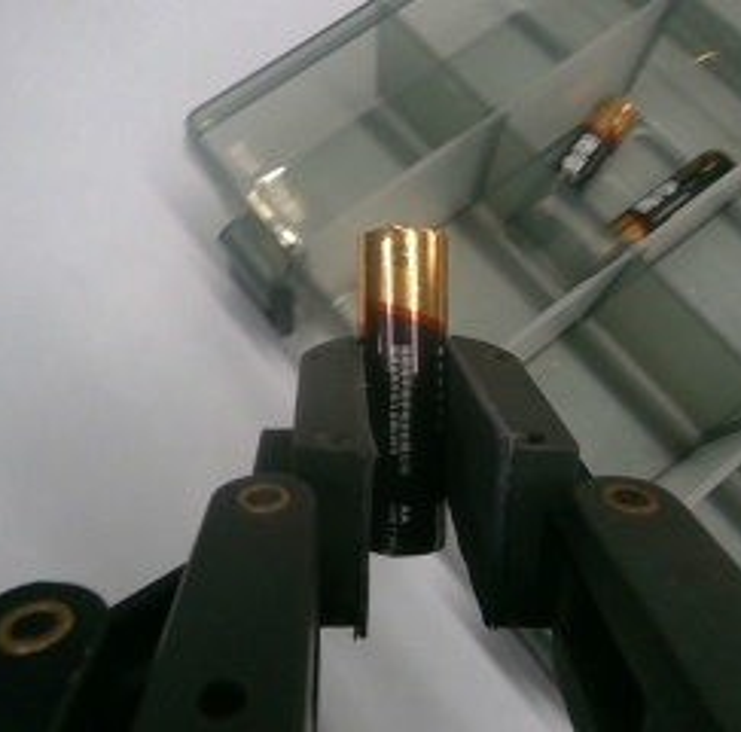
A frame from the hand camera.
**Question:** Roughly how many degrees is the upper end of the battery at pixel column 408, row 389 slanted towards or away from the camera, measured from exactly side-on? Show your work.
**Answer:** Ends: upper column 406, row 226; lower column 410, row 554
Axis, lower to upper (right, down, forward): (-0.02, -1.00, -0.09)
Result: Towards by 8 degrees

